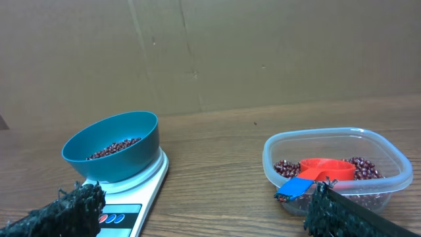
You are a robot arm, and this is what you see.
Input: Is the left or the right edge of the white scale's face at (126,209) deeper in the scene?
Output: Left.
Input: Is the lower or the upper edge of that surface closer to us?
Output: Lower.
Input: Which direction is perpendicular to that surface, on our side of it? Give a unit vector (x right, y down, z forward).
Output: (-0.16, -0.84, -0.52)
